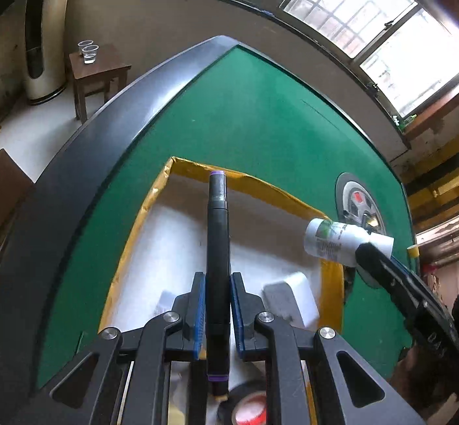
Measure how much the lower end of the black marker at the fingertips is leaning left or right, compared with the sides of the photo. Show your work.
Ends: lower (218, 400); upper (217, 170)
Result: 0 degrees
